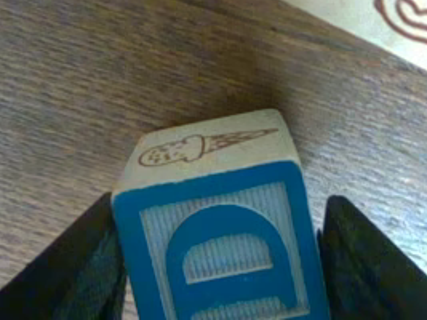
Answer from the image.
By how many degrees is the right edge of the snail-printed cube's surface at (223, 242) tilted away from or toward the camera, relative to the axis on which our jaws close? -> 1° away
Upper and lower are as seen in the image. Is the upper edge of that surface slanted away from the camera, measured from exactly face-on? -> No
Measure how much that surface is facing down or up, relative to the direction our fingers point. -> 21° up
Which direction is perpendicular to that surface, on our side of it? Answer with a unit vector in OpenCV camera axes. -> (-0.01, 0.30, -0.95)
